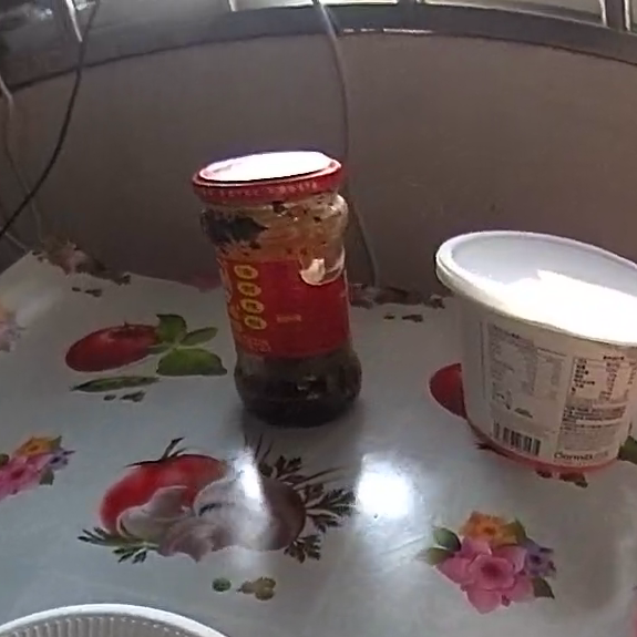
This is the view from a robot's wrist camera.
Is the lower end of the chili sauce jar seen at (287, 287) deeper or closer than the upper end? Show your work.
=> Ends: lower (306, 425); upper (264, 153)
Axis, upper to lower (right, down, forward): (0.08, 0.91, 0.40)
Result: Deeper
